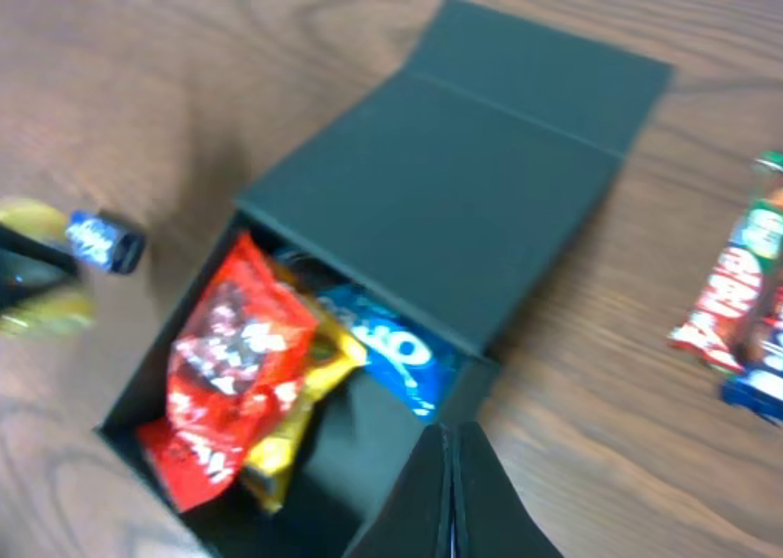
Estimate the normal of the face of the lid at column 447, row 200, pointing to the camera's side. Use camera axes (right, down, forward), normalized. (-0.13, -0.57, -0.81)
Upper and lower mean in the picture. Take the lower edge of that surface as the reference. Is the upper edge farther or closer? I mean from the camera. farther
